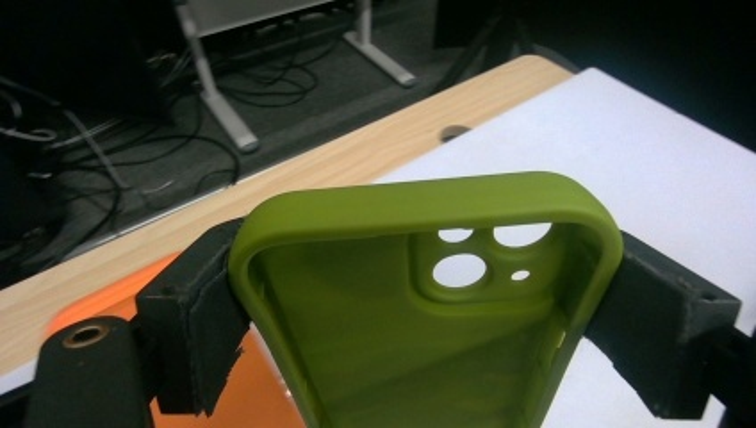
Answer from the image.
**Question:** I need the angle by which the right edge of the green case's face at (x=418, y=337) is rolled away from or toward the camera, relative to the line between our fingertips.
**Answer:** 3° away

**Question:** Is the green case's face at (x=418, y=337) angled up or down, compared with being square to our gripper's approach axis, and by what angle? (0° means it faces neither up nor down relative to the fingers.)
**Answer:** 17° down

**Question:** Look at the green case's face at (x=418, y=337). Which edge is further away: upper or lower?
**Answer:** lower

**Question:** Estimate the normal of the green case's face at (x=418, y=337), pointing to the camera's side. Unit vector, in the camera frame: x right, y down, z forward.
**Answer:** x=0.05, y=0.57, z=-0.82

